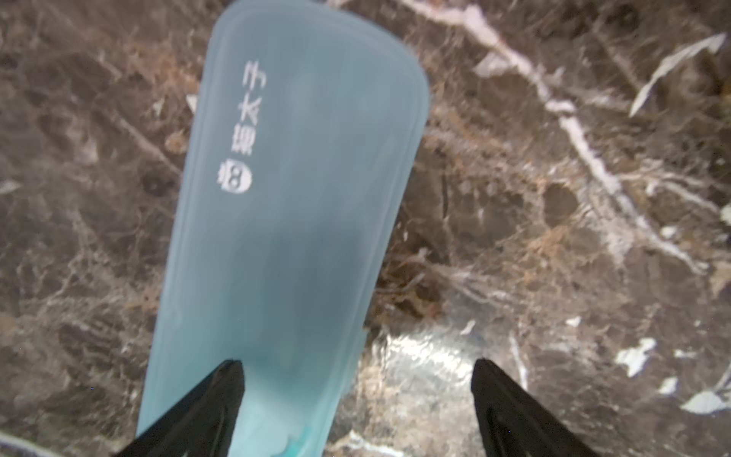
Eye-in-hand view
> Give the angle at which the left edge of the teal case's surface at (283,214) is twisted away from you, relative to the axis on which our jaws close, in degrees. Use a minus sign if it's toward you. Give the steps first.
Normal (right, down, forward): x=0.06, y=0.18, z=-0.98
Line between the fingertips: x=1.00, y=0.00, z=0.03
Result: -2
